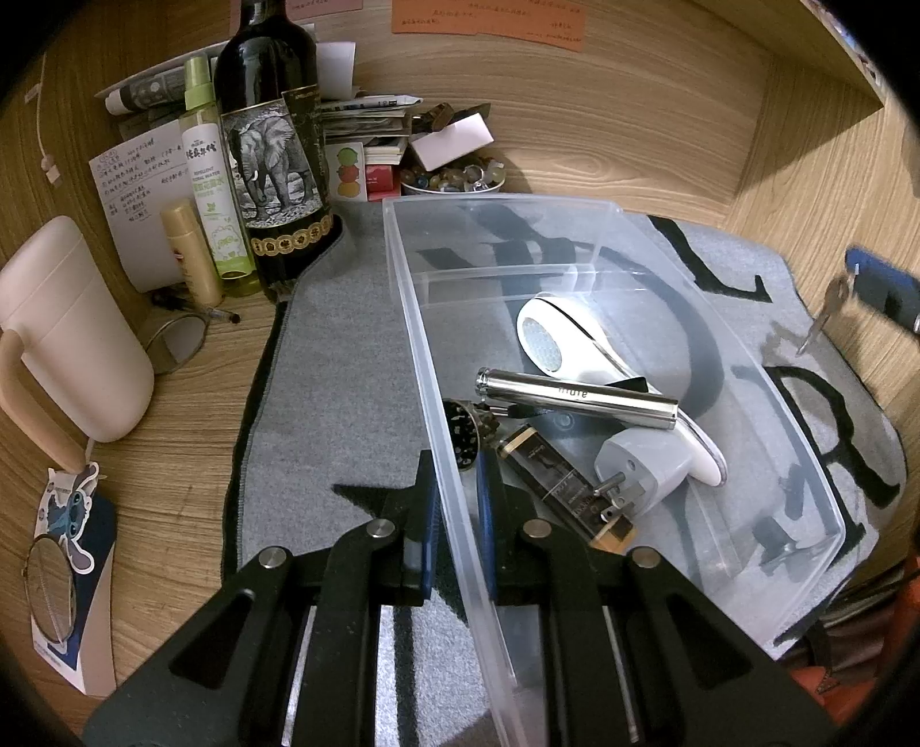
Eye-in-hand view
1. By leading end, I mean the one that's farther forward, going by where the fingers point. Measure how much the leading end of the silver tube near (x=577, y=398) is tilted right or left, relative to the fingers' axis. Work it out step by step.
Ends: left (x=476, y=381); right (x=677, y=414)
Axis, right to left (right, down, forward): [-0.94, -0.16, 0.32]
Fingers: [-0.01, -0.27, 0.96]
Result: left by 69°
